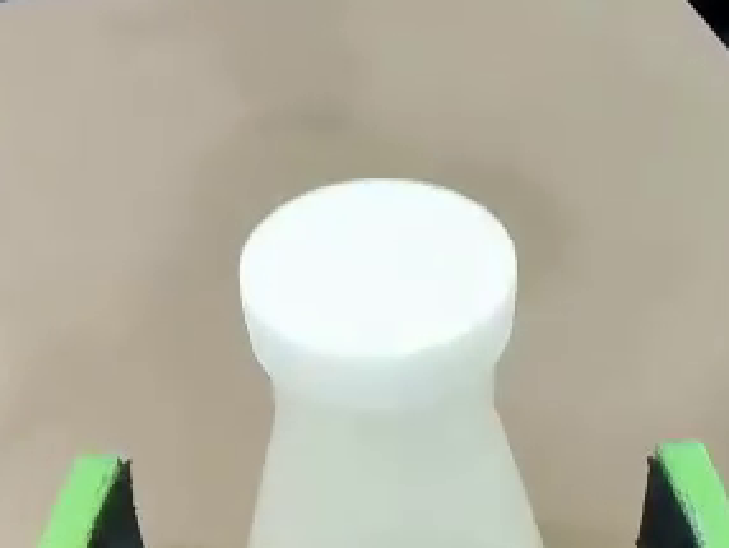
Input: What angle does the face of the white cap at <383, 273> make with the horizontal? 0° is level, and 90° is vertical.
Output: 1 deg
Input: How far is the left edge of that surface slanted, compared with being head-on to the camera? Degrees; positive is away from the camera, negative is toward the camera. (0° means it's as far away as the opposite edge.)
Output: 4
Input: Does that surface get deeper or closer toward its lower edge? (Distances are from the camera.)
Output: closer
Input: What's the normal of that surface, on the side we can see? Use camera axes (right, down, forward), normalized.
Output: (-0.05, -0.76, -0.64)
